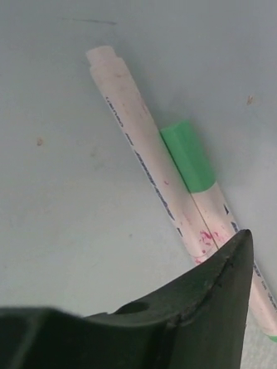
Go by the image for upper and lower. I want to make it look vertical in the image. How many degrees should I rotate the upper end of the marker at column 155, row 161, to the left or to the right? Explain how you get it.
Ends: upper column 96, row 48; lower column 206, row 259
Result: Turn it to the right by 27°.
